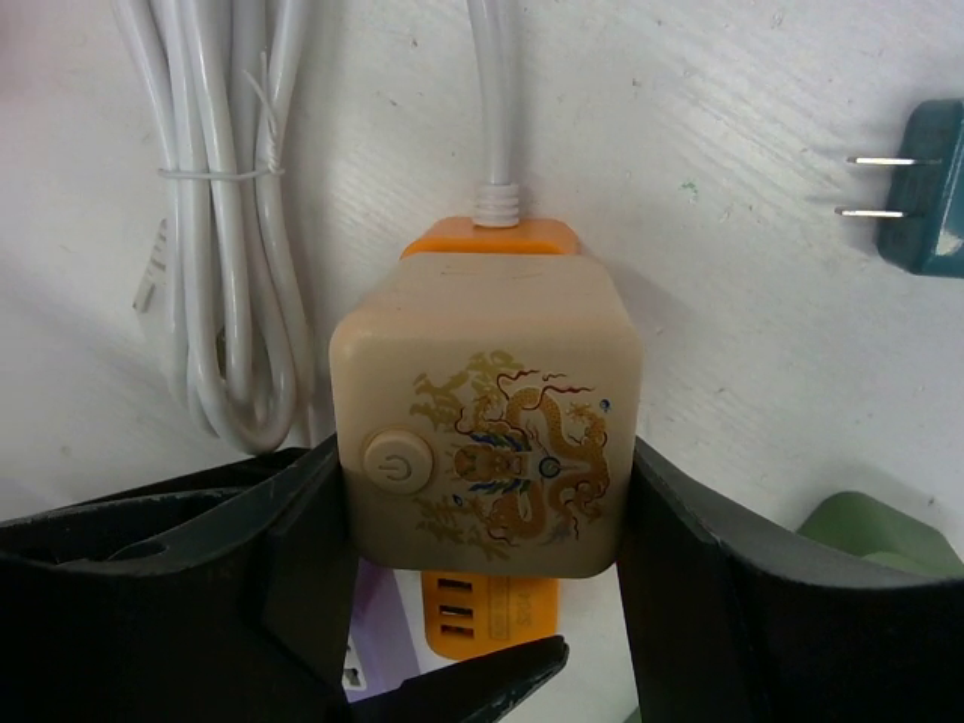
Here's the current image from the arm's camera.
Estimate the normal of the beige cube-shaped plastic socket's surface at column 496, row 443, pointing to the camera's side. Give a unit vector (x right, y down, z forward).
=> (-0.03, 0.31, -0.95)
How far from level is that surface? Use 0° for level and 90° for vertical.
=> 12 degrees
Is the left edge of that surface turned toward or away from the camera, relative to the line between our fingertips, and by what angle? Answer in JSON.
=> {"direction": "none", "degrees": 0}
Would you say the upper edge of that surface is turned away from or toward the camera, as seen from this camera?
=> toward
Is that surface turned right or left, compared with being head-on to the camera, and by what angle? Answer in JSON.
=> {"direction": "none", "degrees": 0}
